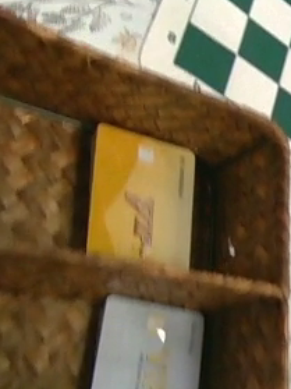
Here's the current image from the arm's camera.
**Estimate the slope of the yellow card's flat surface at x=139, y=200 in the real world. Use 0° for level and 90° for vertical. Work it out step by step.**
Normal (right, down, forward): (0.43, -0.28, -0.86)
Up: (0.44, -0.28, -0.85)
Result: 1°.

